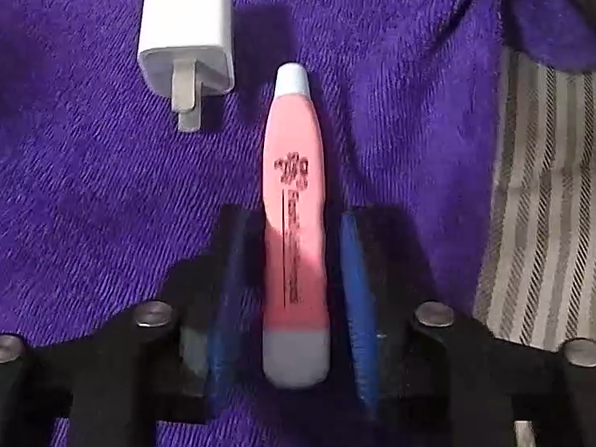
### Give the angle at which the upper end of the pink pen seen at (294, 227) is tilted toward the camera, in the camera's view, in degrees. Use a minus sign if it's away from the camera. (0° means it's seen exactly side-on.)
-16

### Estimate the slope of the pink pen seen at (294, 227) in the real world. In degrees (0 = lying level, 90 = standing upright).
1°

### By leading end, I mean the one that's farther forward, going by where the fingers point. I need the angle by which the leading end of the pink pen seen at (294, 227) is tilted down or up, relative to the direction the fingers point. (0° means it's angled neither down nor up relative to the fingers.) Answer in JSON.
{"direction": "up", "degrees": 45}

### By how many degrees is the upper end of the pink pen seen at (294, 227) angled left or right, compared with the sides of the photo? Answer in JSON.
{"direction": "left", "degrees": 1}

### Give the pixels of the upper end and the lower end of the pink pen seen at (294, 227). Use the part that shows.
(291, 63) and (297, 389)

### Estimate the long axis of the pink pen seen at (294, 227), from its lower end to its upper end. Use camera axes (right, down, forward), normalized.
[-0.02, -0.97, 0.26]

